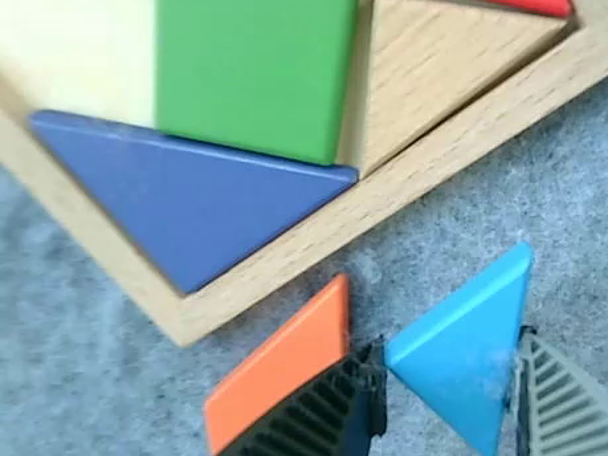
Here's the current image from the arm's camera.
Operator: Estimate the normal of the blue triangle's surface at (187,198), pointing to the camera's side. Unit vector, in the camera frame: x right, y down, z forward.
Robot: (-0.23, 0.36, -0.90)
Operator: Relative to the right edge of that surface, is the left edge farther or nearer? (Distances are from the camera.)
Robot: farther
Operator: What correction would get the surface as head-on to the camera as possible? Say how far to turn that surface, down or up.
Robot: turn it 21 deg up
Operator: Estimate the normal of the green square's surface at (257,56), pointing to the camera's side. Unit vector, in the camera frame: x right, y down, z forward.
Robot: (-0.23, 0.35, -0.91)
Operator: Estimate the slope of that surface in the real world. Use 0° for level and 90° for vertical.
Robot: 1 deg
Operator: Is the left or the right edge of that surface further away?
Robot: the left edge
